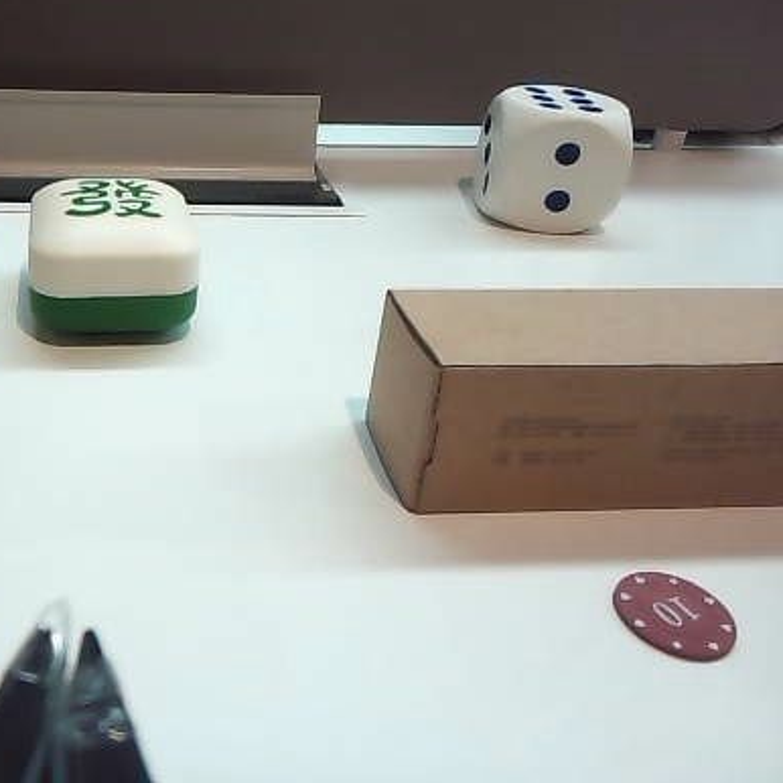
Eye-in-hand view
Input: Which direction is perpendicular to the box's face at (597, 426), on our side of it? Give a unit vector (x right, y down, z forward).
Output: (0.29, 0.51, -0.81)
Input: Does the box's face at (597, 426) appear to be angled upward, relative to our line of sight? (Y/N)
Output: N
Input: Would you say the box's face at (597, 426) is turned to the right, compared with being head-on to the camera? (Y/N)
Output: Y
